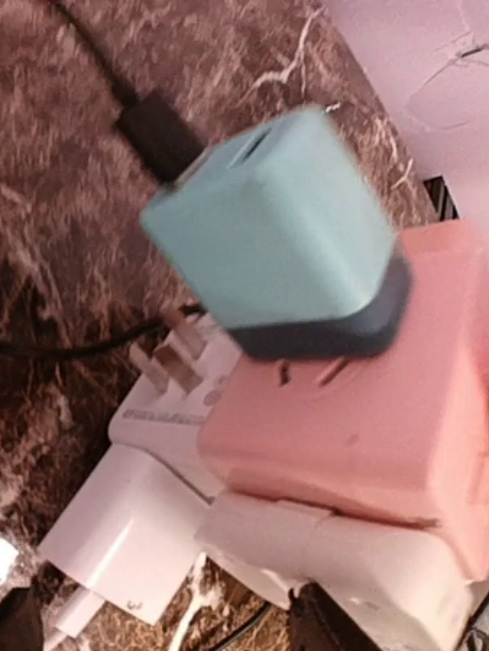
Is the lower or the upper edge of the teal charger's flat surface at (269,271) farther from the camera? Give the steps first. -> Normal (right, down, forward): [-0.35, 0.70, -0.62]
Result: Lower.
